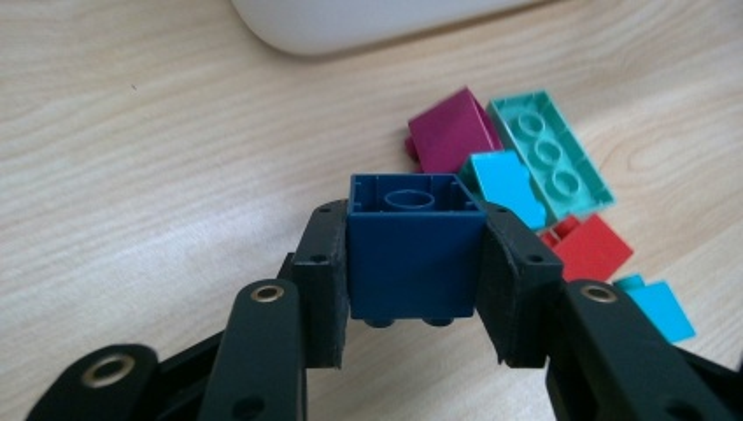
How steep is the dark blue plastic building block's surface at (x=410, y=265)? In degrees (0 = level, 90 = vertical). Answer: 41°.
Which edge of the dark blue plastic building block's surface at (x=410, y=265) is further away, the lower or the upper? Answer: Lower.
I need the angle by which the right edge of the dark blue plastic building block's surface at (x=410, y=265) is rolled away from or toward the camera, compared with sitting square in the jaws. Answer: 1° away.
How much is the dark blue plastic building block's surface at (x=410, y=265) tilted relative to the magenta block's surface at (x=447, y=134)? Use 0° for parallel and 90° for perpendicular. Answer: 46°.
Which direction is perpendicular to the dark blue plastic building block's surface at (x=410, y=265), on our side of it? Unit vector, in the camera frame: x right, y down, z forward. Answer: x=0.02, y=0.27, z=-0.96
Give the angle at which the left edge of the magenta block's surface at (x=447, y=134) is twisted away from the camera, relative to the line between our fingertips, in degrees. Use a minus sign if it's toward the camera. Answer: 34
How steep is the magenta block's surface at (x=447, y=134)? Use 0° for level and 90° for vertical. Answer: 43°.
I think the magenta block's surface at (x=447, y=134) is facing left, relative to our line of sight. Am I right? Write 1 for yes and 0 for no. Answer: 1
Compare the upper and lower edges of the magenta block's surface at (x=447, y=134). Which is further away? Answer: Upper.
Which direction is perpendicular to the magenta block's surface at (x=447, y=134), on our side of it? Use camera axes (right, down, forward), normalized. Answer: x=-0.56, y=-0.21, z=-0.80
